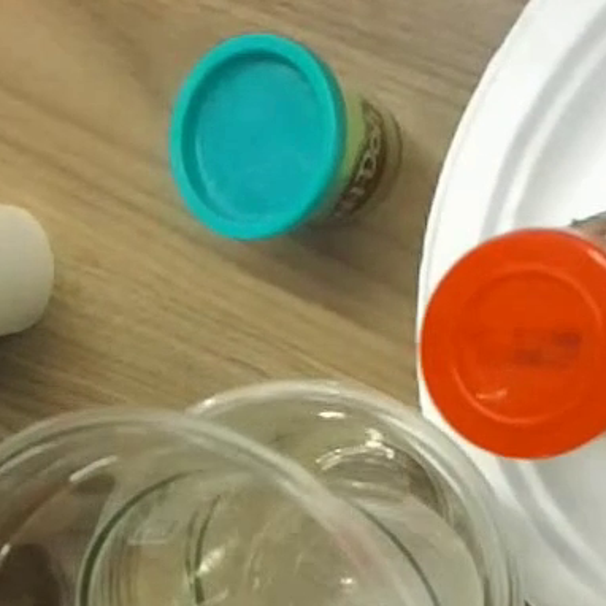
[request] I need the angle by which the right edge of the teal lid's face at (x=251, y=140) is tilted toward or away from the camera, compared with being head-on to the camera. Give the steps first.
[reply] Normal (right, down, forward): [-0.50, 0.03, -0.87]
Result: toward by 32°
